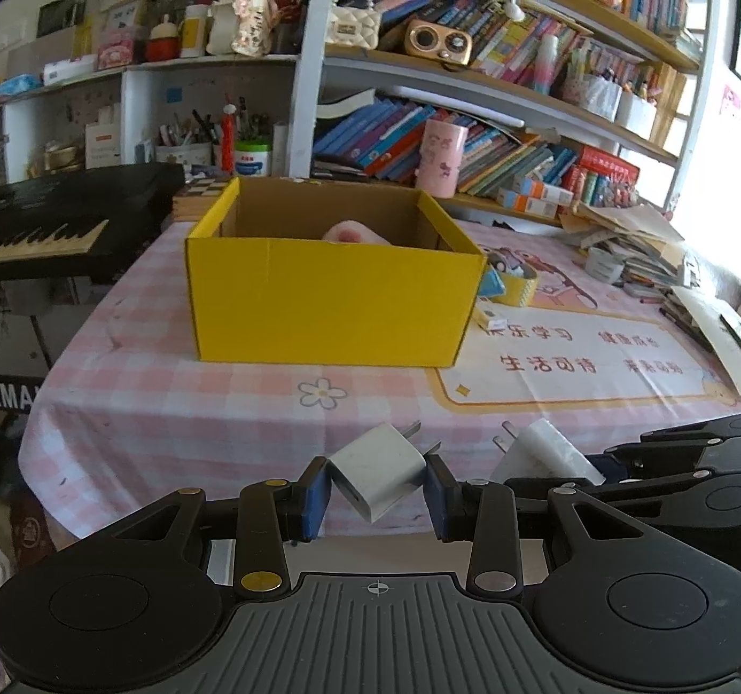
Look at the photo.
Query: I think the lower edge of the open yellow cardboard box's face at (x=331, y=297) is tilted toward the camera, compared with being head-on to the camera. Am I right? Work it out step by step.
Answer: Normal (right, down, forward): [0.13, 0.61, -0.79]
Result: nope
